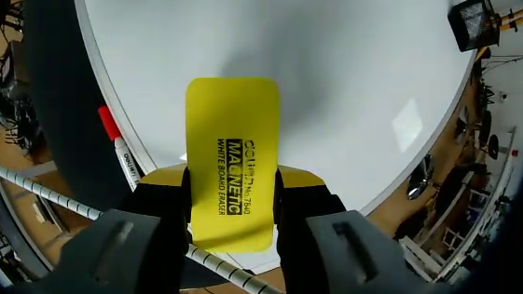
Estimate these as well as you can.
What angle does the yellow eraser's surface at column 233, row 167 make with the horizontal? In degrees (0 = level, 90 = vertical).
6°

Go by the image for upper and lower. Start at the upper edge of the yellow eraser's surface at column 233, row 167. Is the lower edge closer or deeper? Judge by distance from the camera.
deeper

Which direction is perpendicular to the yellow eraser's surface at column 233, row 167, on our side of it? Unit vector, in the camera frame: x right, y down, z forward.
x=0.16, y=0.19, z=-0.97

